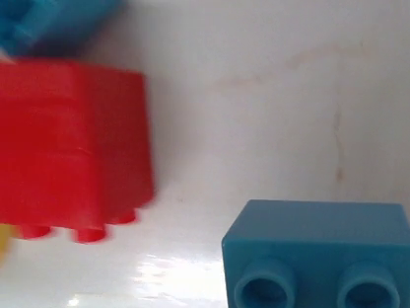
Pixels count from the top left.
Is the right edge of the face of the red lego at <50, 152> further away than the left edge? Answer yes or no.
no
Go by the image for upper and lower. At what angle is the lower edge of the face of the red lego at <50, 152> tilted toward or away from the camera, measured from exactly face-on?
11 degrees away
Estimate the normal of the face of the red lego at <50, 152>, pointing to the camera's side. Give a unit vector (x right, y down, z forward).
[-0.31, 0.13, -0.94]
